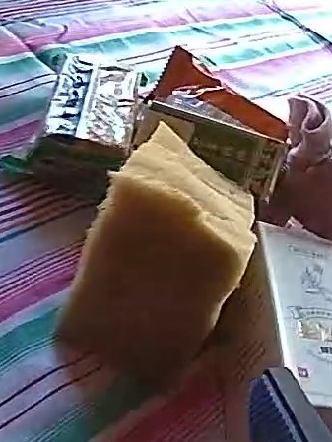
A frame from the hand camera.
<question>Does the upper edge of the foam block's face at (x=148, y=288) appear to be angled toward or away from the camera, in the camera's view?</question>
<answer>toward</answer>
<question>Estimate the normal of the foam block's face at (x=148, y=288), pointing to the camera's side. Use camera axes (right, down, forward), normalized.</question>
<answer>x=-0.23, y=0.32, z=-0.92</answer>
